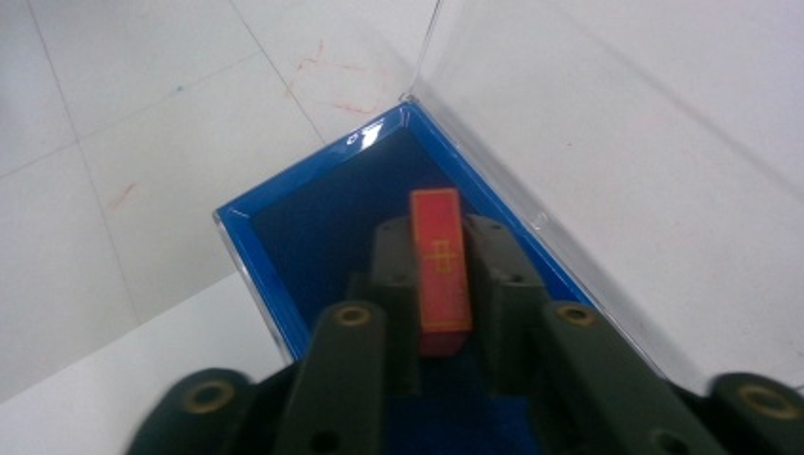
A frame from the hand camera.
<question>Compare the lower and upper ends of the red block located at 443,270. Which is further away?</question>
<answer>the upper end</answer>
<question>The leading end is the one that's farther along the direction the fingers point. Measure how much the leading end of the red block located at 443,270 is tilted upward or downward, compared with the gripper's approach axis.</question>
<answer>48 deg upward</answer>
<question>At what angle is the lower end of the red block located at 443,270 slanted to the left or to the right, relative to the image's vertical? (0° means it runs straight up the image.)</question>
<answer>7 deg to the right</answer>
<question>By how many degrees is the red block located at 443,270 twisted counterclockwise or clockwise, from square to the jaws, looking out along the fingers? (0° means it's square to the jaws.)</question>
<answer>6 deg counterclockwise</answer>
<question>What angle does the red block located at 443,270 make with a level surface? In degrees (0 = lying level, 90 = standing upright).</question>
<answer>0 deg</answer>
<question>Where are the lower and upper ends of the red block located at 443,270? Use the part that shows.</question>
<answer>454,355 and 433,189</answer>
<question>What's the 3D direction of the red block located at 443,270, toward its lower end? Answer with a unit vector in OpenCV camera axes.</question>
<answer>[0.08, 0.91, -0.40]</answer>
